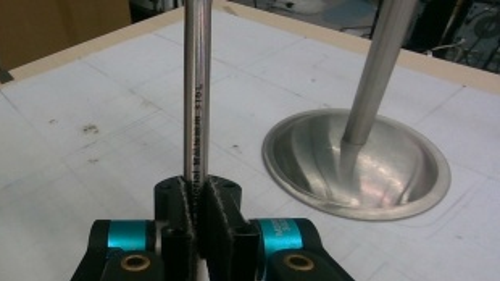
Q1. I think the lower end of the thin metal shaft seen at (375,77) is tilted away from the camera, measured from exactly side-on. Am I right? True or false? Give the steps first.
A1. Ends: lower (353,144); upper (401,0)
Axis, upper to lower (right, down, forward): x=-0.04, y=0.80, z=0.59
Result: True

